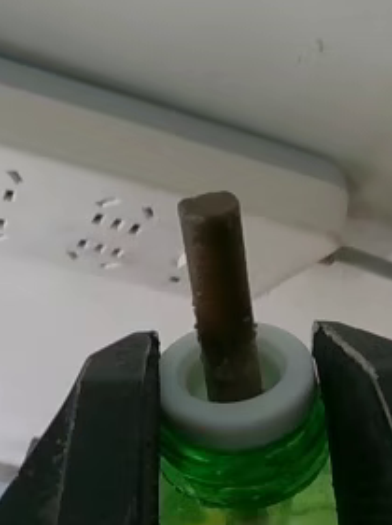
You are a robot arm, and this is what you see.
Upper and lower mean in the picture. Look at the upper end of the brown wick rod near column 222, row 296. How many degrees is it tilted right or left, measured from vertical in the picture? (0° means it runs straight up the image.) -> left by 7 deg
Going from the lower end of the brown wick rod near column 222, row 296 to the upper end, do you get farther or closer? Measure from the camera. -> closer
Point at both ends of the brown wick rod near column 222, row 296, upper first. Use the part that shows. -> column 209, row 193 and column 236, row 401
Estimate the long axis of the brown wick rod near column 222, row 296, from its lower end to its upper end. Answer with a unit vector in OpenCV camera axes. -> [-0.13, -0.95, -0.28]
